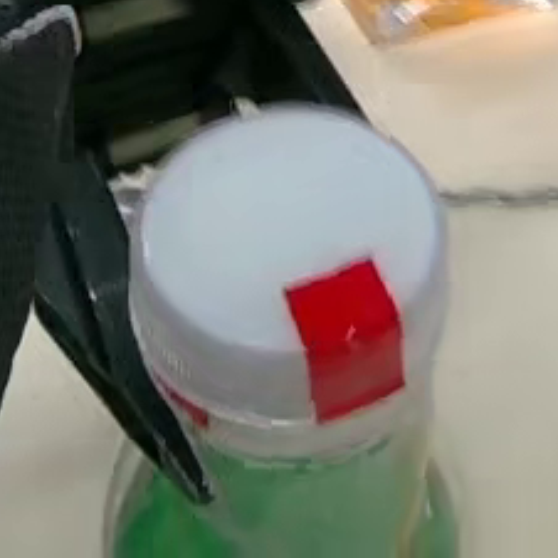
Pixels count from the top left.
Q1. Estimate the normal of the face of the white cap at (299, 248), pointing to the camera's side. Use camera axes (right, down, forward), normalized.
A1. [-0.05, -0.49, -0.87]

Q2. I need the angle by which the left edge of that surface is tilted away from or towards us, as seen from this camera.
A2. Away by 2°

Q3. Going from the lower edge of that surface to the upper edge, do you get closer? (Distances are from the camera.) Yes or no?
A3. No

